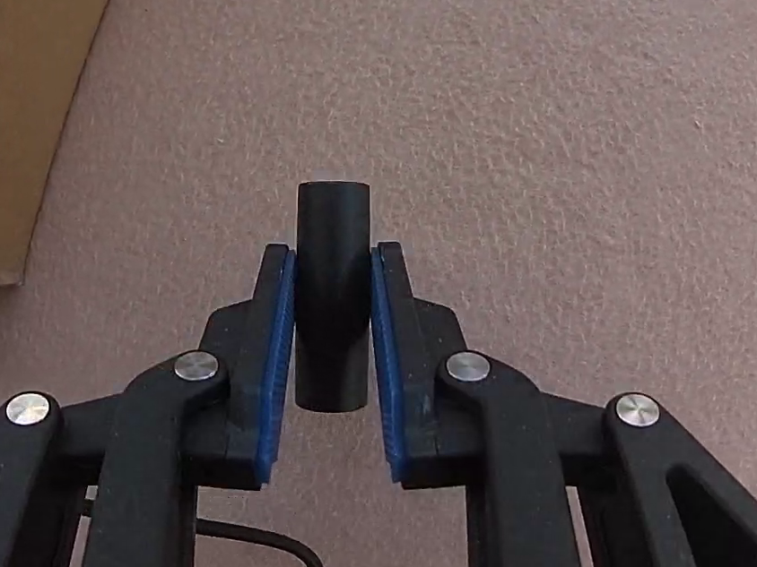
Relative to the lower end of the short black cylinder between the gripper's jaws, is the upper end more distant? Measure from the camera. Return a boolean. false
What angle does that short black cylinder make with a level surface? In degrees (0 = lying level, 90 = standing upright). 11 degrees
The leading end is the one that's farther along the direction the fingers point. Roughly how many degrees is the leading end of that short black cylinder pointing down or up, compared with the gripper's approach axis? up by 65 degrees
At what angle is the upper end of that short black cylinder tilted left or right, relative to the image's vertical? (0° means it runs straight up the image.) left by 1 degree
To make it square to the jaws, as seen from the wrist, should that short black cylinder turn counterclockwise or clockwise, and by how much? turn it clockwise by 1 degree
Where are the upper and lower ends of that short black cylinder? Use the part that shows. column 330, row 181 and column 333, row 413
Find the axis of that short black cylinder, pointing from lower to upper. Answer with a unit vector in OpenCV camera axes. [-0.01, -0.99, -0.12]
